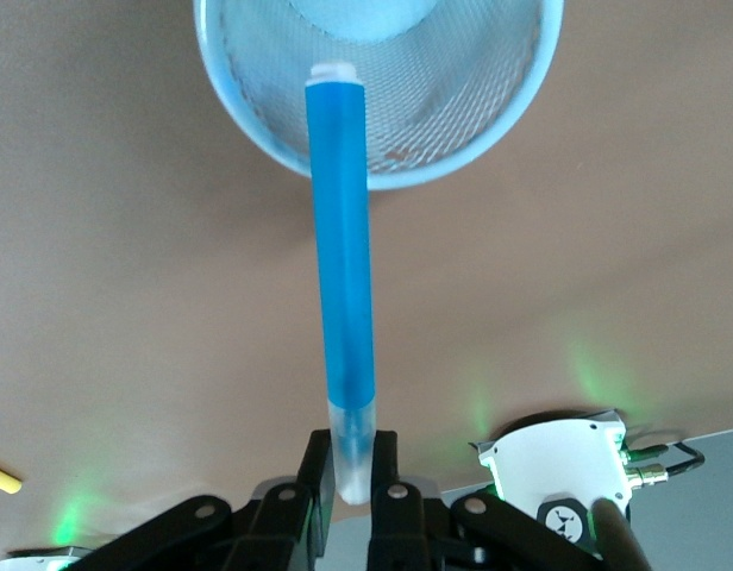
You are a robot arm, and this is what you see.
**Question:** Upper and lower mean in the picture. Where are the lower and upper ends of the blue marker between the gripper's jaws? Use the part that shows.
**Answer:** [359, 503] and [334, 62]

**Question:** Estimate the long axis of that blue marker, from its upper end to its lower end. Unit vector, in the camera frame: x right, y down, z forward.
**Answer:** (0.04, 0.93, 0.38)

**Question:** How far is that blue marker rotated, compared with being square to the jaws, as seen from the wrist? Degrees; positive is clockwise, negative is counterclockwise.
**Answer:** -1

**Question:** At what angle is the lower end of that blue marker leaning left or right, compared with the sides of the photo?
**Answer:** 3 deg right

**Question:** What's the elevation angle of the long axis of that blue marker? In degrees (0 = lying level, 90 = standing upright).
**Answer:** 29 deg

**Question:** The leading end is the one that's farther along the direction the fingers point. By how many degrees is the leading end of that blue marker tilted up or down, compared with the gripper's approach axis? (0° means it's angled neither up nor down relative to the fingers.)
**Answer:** 74 deg down

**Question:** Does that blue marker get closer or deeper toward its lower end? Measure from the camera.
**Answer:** deeper

